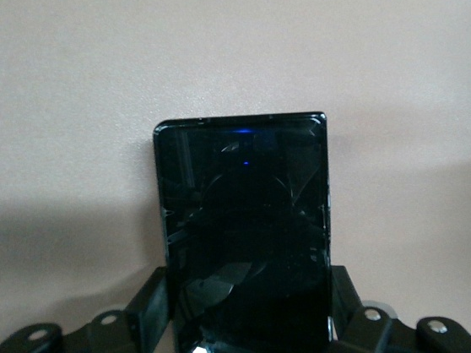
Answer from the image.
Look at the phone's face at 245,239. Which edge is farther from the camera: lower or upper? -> Lower.
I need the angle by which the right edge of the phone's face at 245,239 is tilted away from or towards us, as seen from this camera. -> Towards by 2 deg.
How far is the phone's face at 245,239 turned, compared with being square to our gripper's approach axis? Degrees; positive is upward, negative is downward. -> 0
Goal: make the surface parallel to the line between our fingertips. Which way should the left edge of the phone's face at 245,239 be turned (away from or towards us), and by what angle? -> Turn it away from us by 3 deg.
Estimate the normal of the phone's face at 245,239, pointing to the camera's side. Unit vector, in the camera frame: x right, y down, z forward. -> [-0.07, 0.15, -0.99]
